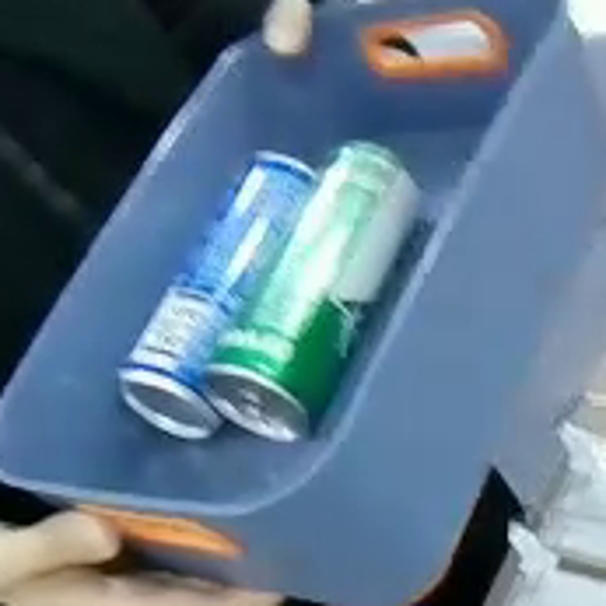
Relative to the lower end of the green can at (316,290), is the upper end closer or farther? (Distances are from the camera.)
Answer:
Farther.
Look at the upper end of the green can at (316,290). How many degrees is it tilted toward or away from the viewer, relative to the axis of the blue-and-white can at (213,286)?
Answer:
3 degrees away from the viewer.
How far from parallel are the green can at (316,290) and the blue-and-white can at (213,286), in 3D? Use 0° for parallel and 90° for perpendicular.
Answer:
4 degrees.
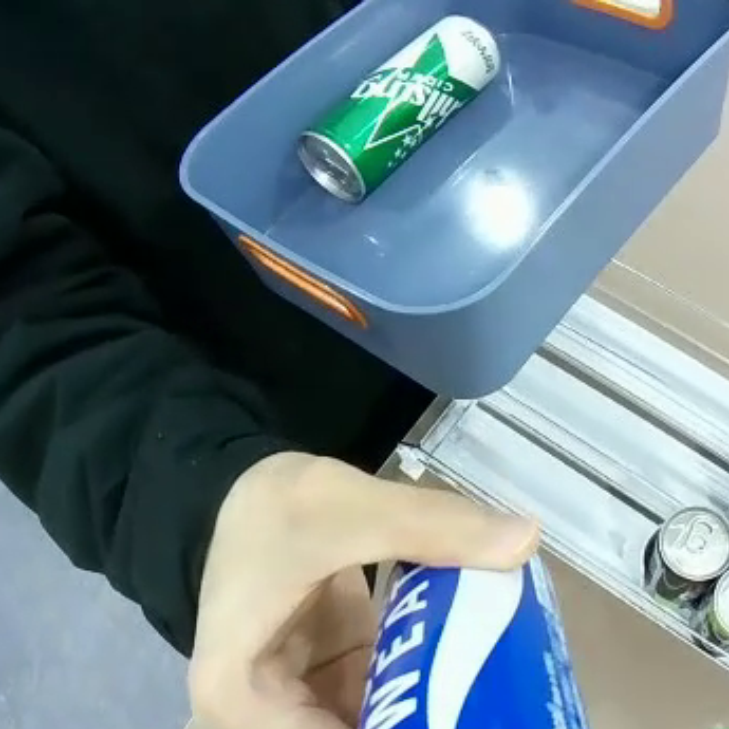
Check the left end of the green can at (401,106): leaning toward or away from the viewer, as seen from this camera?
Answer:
Toward the viewer.
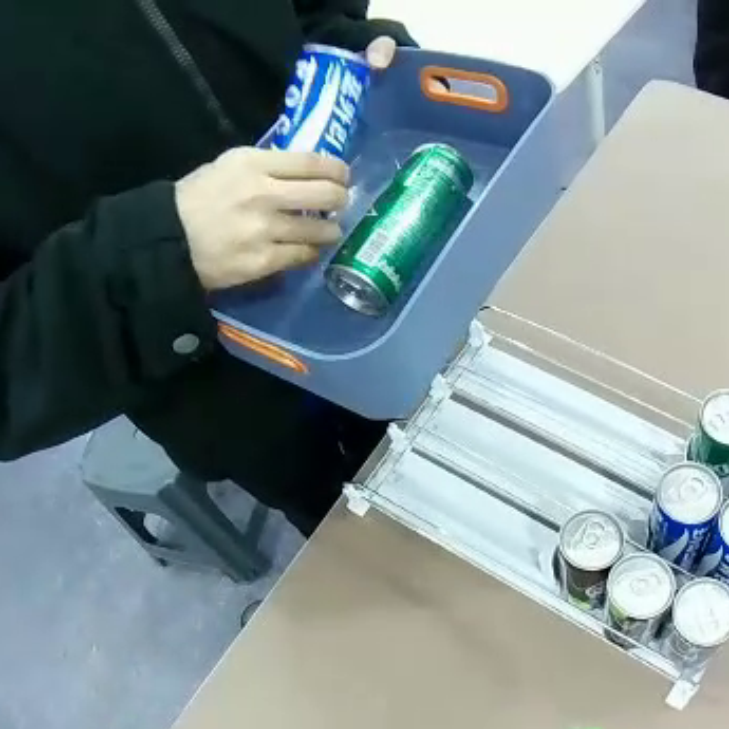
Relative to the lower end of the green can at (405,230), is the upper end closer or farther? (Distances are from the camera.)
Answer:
Farther.
